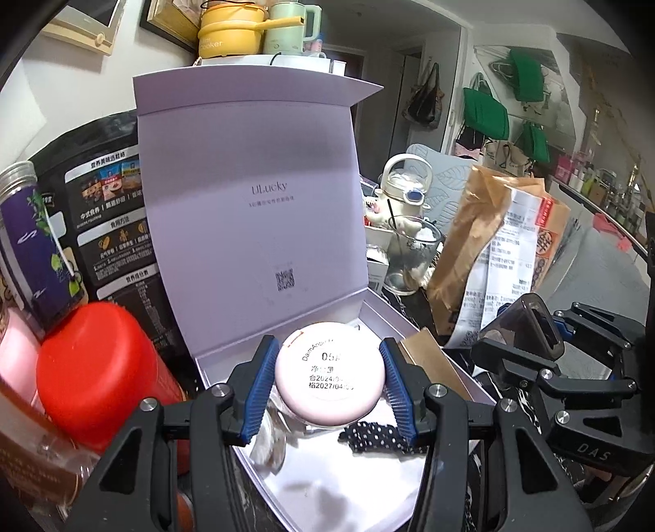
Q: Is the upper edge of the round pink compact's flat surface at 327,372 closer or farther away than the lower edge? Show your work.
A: Normal (right, down, forward): x=0.08, y=-0.67, z=-0.74
Result: farther away
